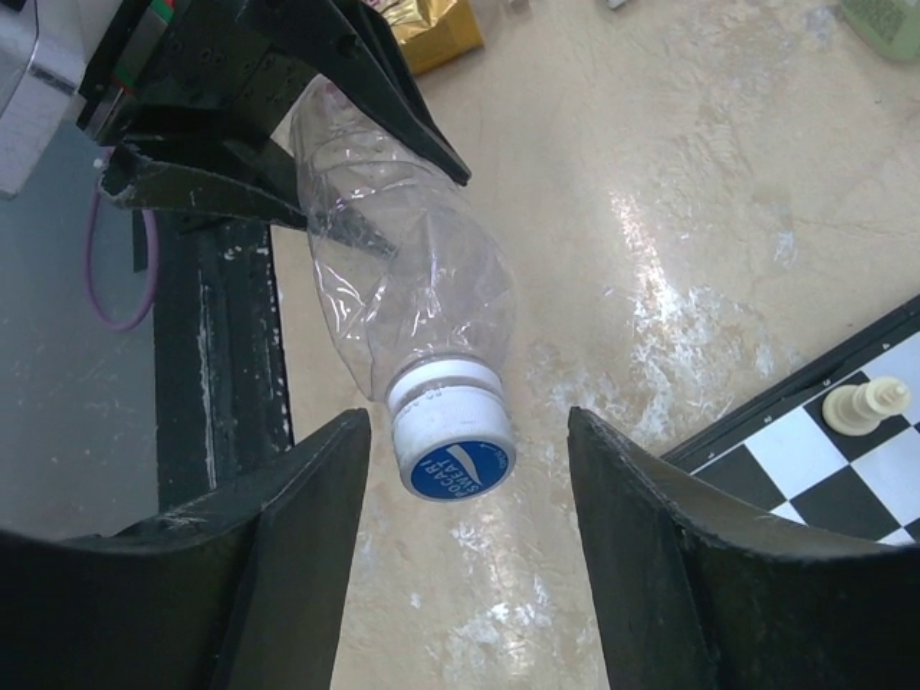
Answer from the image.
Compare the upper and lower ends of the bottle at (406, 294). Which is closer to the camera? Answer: The lower end
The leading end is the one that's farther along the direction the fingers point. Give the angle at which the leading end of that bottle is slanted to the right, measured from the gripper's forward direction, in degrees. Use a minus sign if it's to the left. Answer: -20
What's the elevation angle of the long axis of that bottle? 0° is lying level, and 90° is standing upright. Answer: 14°
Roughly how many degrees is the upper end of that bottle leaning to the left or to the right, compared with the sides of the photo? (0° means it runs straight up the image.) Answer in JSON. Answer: {"direction": "left", "degrees": 21}
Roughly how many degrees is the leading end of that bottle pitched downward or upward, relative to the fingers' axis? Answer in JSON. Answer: {"direction": "up", "degrees": 4}
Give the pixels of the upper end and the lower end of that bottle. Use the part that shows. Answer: (322, 75) and (483, 492)
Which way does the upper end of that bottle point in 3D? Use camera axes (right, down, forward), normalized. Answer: x=-0.33, y=-0.76, z=0.56
